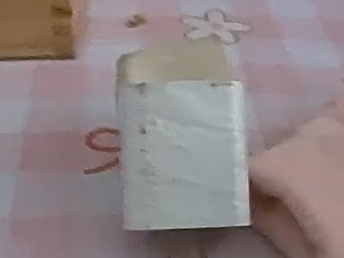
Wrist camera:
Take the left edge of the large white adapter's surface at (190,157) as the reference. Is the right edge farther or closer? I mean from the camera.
Farther
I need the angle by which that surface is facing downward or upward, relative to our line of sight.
4° upward
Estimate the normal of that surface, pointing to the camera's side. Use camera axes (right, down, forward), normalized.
(0.15, -0.11, -0.98)
